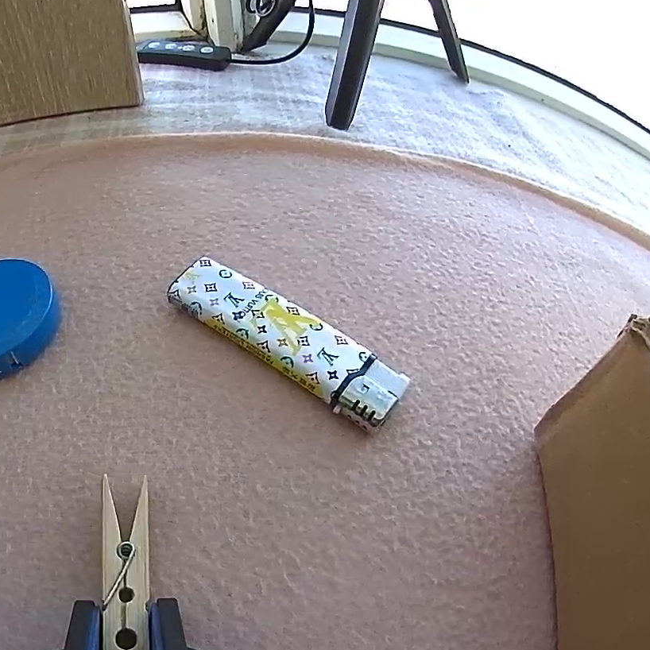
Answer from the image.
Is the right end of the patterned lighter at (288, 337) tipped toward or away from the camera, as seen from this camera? toward
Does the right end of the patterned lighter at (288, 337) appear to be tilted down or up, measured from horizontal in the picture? down
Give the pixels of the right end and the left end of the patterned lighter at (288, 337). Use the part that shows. (393, 409) and (177, 272)
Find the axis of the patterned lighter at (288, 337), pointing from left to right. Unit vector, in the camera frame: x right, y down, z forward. [0.83, 0.51, -0.22]
